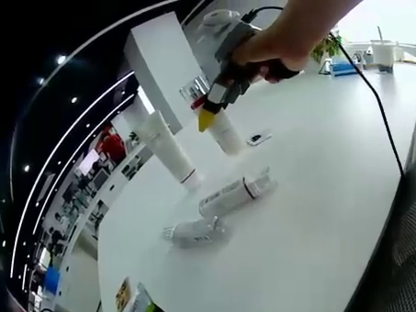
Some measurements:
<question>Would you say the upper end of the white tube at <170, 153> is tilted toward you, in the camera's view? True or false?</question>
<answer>true</answer>
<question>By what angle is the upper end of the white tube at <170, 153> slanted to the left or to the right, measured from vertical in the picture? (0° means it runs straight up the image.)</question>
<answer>35 degrees to the left</answer>
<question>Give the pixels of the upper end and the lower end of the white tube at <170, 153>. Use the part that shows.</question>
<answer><147, 117> and <196, 188></answer>
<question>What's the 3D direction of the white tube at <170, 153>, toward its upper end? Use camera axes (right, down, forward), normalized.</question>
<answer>x=-0.53, y=-0.80, z=-0.29</answer>
